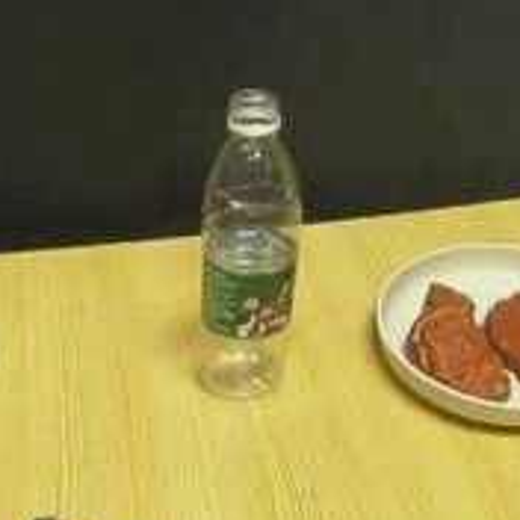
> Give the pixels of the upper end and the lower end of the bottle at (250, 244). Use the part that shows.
(255, 90) and (235, 397)
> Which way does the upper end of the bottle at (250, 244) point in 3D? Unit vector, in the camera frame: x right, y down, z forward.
(0.05, -0.89, -0.45)
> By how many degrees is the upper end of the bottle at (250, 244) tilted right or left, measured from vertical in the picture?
right by 4 degrees
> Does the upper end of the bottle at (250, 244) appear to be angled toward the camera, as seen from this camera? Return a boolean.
true
